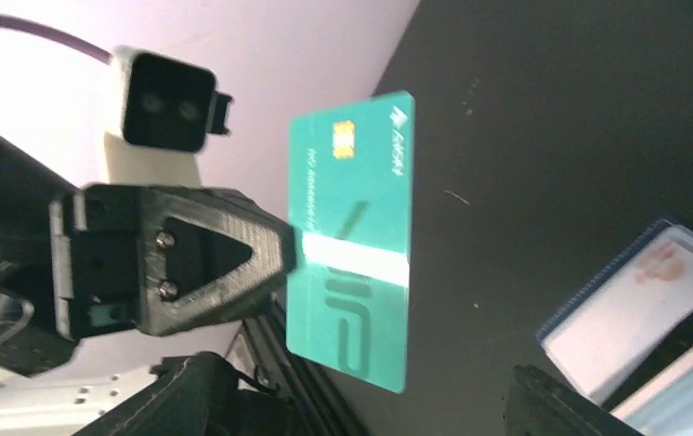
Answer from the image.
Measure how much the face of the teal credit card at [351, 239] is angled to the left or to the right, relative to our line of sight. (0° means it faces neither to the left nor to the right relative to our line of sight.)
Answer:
To the left by 45 degrees.
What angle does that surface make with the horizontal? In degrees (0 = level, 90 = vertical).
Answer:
29 degrees.
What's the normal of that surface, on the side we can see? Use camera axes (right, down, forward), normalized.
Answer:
x=-0.71, y=-0.01, z=-0.71
